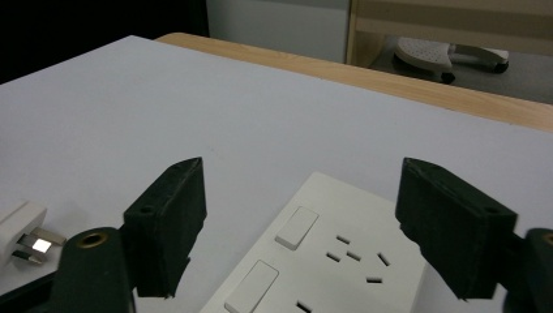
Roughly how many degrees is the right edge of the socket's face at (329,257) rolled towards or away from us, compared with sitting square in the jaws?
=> 4° towards
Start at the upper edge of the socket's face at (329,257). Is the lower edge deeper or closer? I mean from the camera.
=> closer
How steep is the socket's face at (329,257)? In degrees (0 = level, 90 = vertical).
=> 0°
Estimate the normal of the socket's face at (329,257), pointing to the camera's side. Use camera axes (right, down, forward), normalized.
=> (-0.06, -0.75, -0.66)
